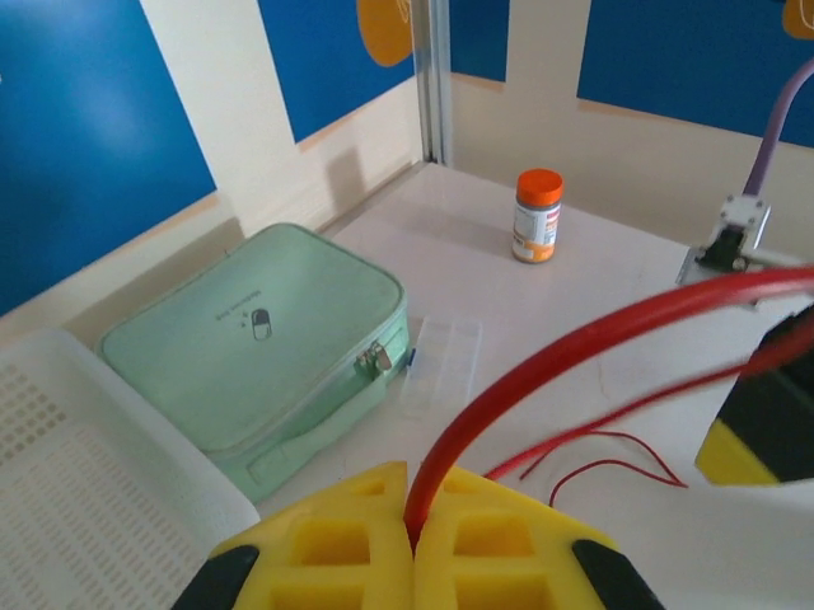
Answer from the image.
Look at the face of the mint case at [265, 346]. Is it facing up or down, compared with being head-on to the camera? Up.
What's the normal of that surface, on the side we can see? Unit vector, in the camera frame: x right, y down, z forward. x=-0.07, y=-0.69, z=-0.72
